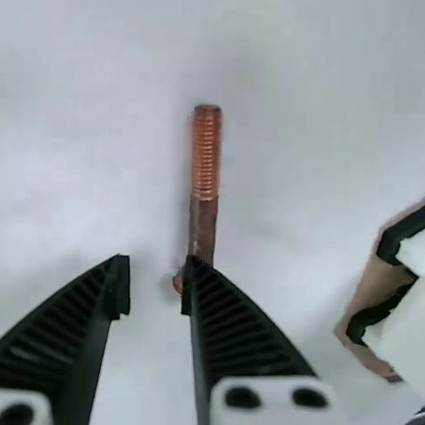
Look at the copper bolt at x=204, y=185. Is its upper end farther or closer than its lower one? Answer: Closer.
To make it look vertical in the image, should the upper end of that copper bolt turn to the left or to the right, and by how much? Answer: Turn it 3° left.
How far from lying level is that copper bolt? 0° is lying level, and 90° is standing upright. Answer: 3°.
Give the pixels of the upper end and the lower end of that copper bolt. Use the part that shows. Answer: x=209, y=104 and x=200, y=263
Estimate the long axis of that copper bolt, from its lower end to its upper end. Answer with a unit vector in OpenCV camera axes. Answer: [0.06, -0.89, -0.45]
